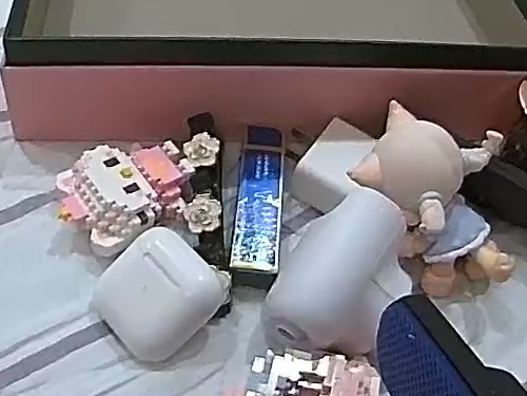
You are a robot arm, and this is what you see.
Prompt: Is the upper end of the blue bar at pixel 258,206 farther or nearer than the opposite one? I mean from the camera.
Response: farther

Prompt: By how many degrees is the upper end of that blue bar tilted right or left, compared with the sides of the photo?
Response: right by 5 degrees

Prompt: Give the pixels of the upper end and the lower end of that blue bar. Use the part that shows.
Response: 264,126 and 251,285

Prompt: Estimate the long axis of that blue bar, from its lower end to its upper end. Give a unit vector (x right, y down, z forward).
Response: [0.06, -0.79, 0.61]

